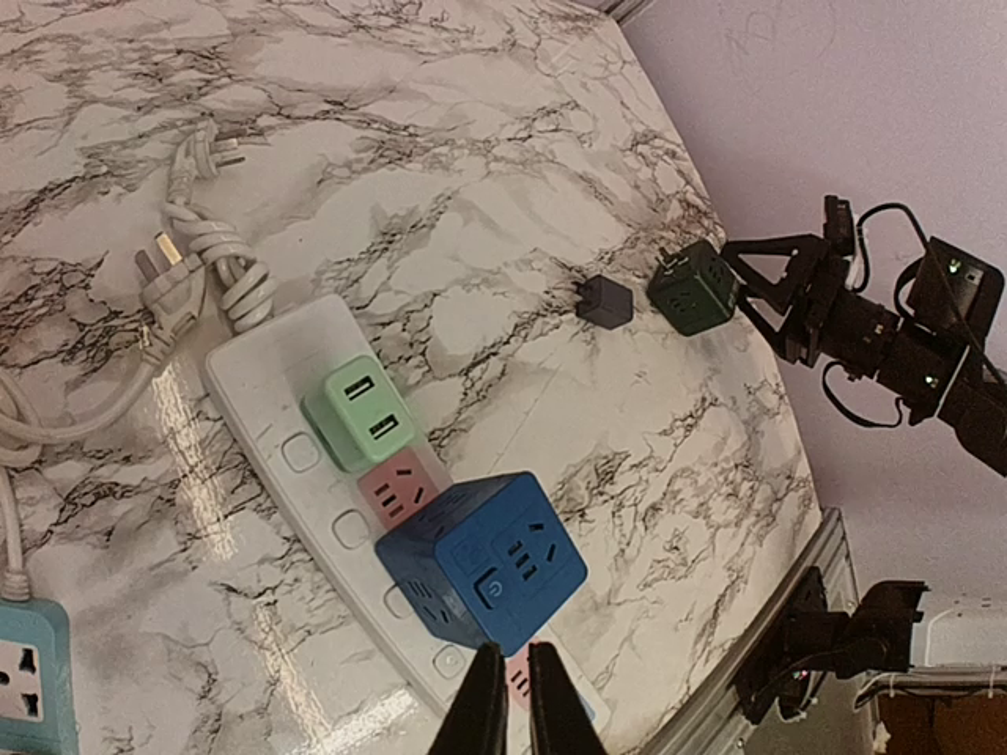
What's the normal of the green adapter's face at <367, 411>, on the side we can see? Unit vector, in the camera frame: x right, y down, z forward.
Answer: [0.54, -0.25, -0.80]
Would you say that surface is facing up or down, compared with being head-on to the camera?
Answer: up
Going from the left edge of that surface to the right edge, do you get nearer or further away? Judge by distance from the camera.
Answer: further away
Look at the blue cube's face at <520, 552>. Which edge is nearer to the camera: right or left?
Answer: the left edge
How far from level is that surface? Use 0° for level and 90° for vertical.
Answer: 2°
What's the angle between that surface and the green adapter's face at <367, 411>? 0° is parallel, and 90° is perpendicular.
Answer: 3°
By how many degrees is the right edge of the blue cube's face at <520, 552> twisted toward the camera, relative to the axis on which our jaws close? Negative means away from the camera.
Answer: -37
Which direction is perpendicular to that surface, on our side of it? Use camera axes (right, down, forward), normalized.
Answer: [0.57, -0.27, -0.77]
